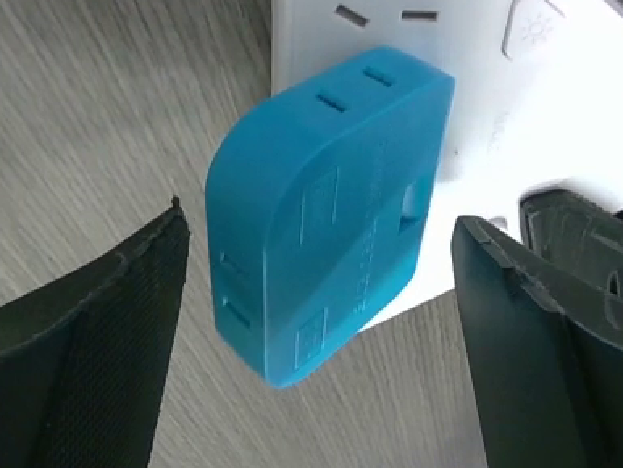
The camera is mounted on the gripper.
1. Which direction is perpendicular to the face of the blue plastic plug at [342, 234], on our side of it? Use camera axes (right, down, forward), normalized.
(0.70, 0.51, -0.51)
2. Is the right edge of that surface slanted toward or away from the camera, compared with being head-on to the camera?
Away.
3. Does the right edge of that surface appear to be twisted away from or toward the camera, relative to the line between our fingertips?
Away.
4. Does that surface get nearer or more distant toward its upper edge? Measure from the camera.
Nearer.
